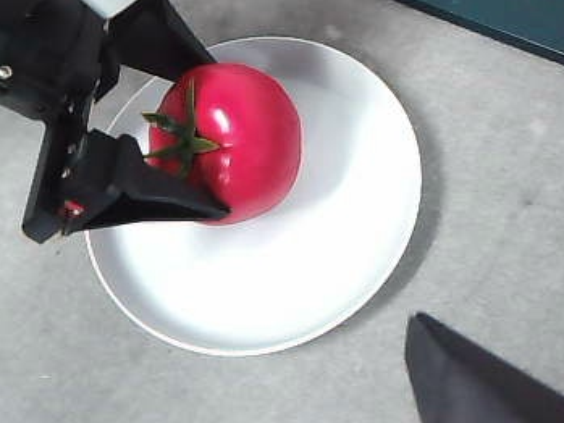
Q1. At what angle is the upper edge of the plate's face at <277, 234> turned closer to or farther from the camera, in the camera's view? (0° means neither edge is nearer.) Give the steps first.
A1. Normal (right, down, forward): [-0.21, -0.37, -0.90]
Result: Farther by 20 degrees

